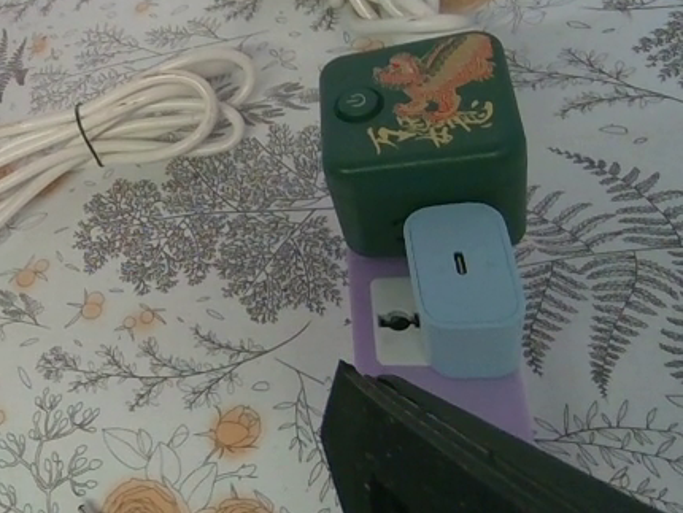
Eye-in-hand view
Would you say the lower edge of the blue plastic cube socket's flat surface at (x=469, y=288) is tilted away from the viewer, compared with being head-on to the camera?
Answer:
no
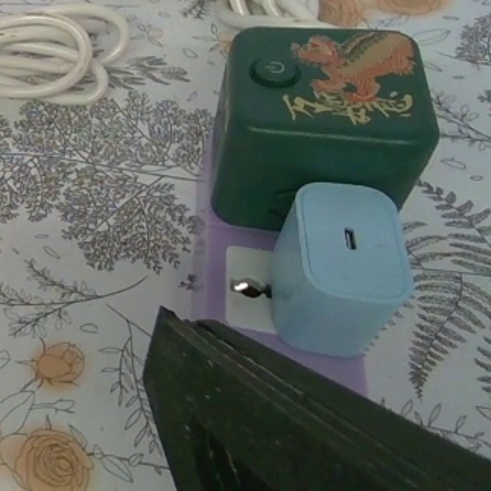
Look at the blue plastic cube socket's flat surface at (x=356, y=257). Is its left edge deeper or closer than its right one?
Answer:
closer
